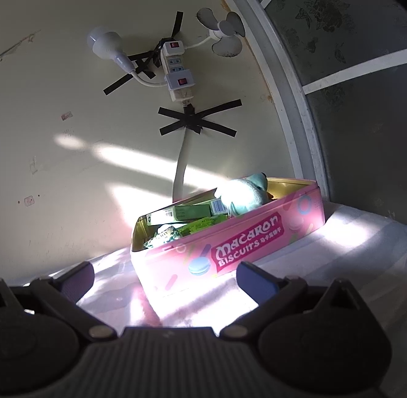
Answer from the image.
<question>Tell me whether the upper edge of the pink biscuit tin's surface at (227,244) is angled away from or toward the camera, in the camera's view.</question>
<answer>toward</answer>
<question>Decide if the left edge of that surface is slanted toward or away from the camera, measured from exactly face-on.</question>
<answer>toward</answer>
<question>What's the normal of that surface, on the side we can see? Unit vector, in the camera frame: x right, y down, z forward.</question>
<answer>[0.24, 0.10, -0.96]</answer>
